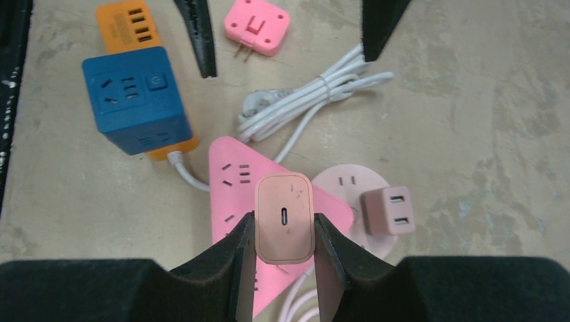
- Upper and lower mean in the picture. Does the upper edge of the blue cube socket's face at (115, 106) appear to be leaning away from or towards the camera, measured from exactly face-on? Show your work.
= Normal (right, down, forward): x=0.18, y=-0.22, z=-0.96
Result: Away from the camera
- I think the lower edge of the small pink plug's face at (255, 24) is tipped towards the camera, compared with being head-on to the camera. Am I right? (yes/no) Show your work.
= Normal (right, down, forward): x=0.15, y=-0.20, z=-0.97
Result: Yes
